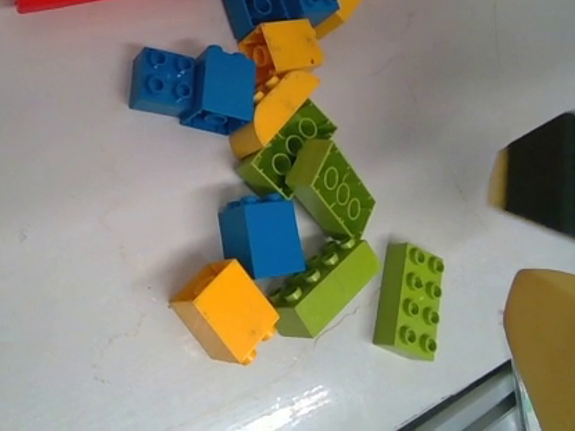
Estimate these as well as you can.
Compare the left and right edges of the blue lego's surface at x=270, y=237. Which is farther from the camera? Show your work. Normal (right, down, forward): (0.53, -0.13, -0.84)
Result: right
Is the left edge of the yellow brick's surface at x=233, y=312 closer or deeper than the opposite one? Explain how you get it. Normal (right, down, forward): (0.51, -0.12, -0.85)
Result: closer
